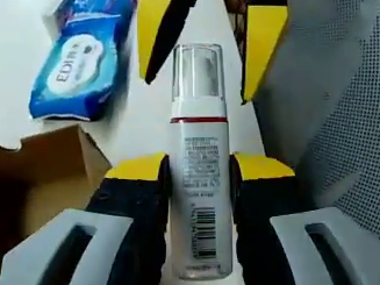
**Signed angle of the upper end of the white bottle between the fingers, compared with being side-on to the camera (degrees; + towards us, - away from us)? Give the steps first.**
Ends: upper (196, 44); lower (206, 279)
Axis, lower to upper (right, down, forward): [-0.02, -0.98, 0.19]
Result: -8

